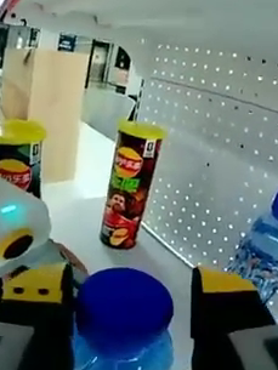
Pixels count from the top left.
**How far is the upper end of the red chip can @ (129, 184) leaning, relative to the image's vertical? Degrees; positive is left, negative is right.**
-14

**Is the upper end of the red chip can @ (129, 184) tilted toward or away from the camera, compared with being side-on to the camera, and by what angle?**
Toward by 27°.

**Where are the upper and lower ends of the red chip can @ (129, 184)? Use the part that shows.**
(144, 122) and (114, 247)

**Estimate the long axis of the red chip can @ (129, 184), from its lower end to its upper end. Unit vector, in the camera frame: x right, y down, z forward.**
(0.23, -0.88, -0.41)

